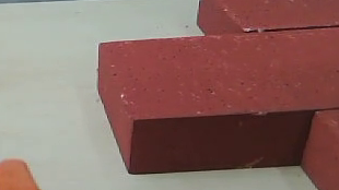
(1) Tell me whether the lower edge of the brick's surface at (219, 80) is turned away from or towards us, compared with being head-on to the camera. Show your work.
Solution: Normal (right, down, forward): [0.10, -0.84, -0.53]
Result: Towards us.
